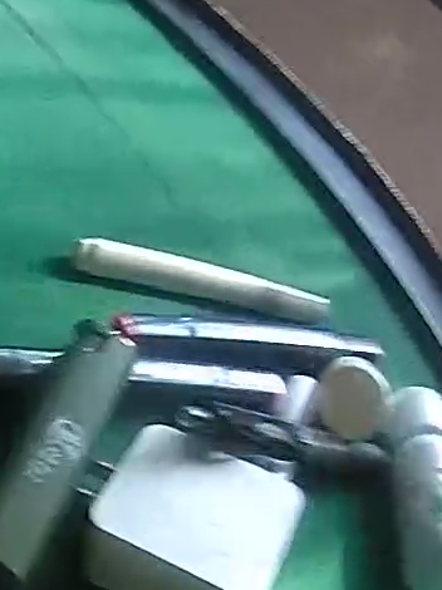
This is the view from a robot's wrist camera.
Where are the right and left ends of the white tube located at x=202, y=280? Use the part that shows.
x=328, y=313 and x=73, y=253

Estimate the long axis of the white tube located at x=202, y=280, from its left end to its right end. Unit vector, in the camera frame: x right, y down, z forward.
(0.78, 0.15, 0.61)

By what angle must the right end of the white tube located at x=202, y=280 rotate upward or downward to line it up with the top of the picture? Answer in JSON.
{"turn": "up", "degrees": 13}

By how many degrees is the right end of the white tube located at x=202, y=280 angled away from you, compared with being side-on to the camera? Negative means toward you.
37

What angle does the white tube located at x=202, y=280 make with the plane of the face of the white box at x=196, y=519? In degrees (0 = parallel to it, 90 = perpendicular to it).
16°

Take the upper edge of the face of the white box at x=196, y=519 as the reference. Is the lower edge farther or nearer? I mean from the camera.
nearer

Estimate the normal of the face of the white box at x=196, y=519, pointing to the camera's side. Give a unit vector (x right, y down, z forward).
(0.21, -0.83, -0.52)

